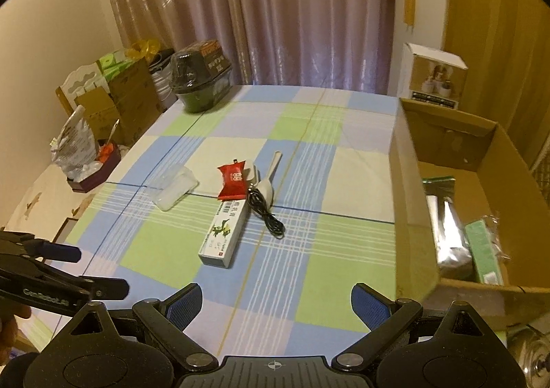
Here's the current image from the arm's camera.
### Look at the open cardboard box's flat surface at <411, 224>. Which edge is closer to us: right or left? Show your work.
Normal (right, down, forward): x=-0.96, y=-0.08, z=0.26
Result: right

